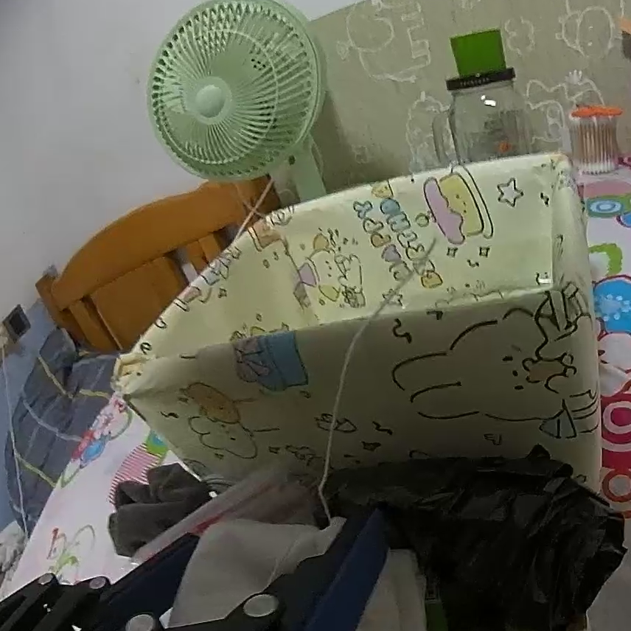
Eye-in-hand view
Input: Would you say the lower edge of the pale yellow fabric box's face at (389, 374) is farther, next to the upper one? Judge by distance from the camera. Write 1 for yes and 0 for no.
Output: 1
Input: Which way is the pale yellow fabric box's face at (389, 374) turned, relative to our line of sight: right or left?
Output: Left.
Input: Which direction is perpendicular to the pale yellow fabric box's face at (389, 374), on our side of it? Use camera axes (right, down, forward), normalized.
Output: [-0.40, 0.51, -0.76]
